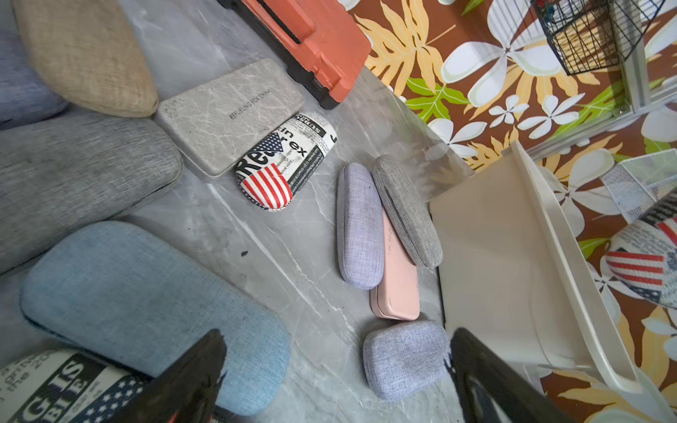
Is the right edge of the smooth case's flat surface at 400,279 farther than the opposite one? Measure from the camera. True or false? true
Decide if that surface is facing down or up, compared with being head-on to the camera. up
